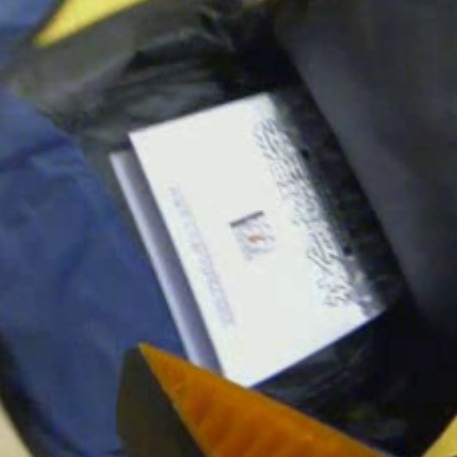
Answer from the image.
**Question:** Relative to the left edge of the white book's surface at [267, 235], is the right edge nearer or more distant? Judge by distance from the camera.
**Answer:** more distant

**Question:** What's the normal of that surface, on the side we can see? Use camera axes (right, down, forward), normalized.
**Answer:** (0.51, -0.12, -0.85)

